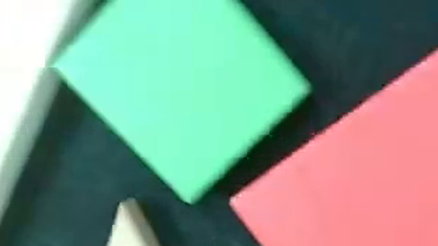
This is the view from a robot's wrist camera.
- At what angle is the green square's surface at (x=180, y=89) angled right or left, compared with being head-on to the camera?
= Left by 17 deg.
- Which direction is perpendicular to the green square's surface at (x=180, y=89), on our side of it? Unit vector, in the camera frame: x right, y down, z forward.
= [-0.25, 0.10, -0.96]
